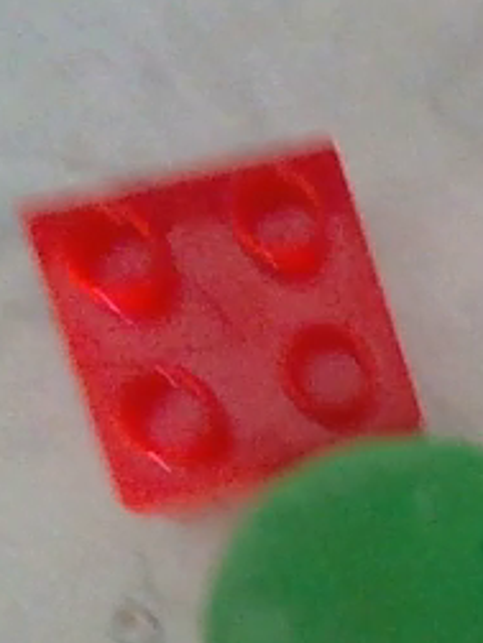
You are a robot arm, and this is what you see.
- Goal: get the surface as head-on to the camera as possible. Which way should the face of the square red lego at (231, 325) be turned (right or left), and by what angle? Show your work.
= Normal (right, down, forward): (-0.09, -0.14, -0.99)
Result: Turn it right by 6°
